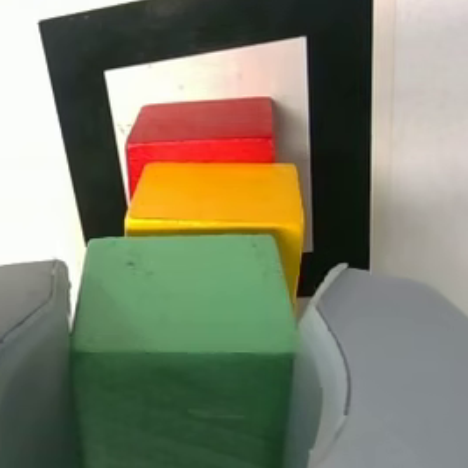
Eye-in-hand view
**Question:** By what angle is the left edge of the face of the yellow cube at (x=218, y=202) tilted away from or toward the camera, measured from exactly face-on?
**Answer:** toward the camera by 1 degree

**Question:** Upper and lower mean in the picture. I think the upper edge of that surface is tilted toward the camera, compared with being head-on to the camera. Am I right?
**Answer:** nope

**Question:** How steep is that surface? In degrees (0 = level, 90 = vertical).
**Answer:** 89 degrees

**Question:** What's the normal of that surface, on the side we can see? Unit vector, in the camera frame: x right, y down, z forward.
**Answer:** [0.02, -0.92, -0.40]

